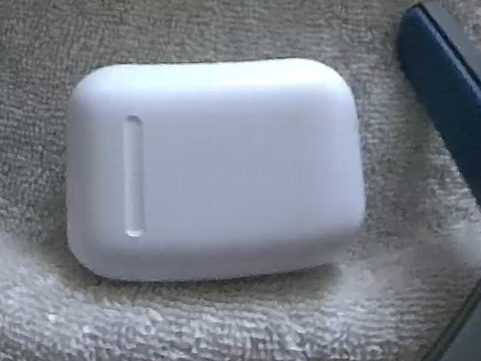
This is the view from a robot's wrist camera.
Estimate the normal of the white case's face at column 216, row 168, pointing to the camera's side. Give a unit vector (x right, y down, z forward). [0.10, 0.03, -0.99]
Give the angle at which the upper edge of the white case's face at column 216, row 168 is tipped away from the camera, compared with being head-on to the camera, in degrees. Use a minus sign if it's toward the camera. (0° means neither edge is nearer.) -1
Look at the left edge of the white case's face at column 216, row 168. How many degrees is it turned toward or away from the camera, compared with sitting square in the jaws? Away by 1 degree.
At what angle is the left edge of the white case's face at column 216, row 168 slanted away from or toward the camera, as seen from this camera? Toward by 3 degrees.
